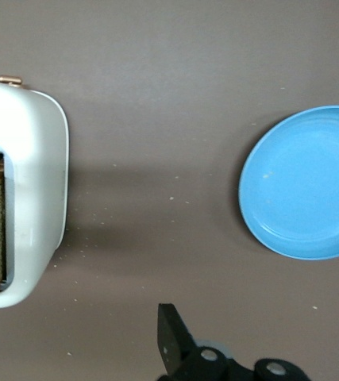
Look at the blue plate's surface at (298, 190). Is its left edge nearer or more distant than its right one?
nearer
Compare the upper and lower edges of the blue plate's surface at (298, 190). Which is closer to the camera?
upper
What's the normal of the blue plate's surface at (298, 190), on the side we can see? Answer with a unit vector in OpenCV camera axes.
(0.19, 0.23, -0.95)
